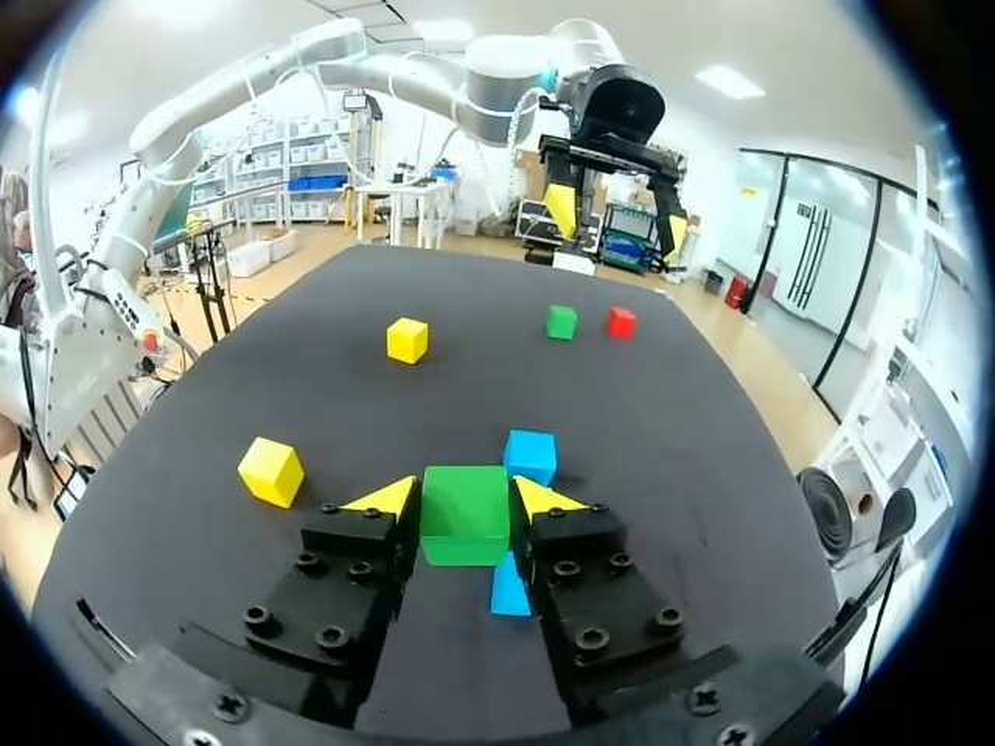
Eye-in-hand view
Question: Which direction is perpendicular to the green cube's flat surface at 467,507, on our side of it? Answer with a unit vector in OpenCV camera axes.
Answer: [0.03, -0.77, -0.63]

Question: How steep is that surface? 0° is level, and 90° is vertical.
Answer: 7°

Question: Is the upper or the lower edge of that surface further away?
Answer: Upper

